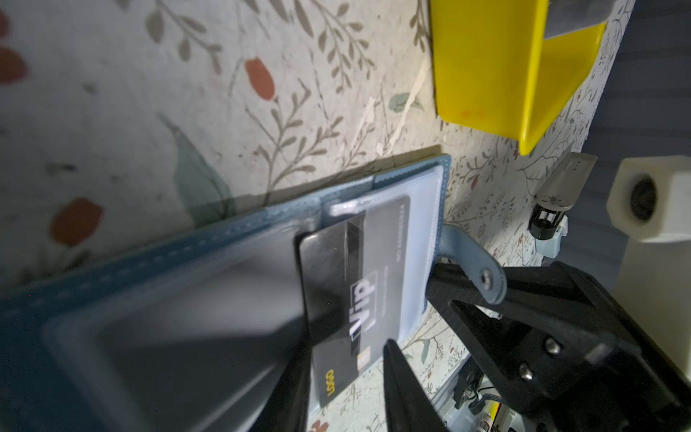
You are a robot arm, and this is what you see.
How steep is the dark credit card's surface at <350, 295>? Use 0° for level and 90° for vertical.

1°

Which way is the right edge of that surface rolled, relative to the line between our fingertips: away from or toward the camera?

away from the camera

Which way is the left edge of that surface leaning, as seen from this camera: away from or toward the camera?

toward the camera

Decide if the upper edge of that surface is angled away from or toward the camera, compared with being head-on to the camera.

toward the camera

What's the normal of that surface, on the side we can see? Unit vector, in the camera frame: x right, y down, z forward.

(0.65, 0.28, -0.71)

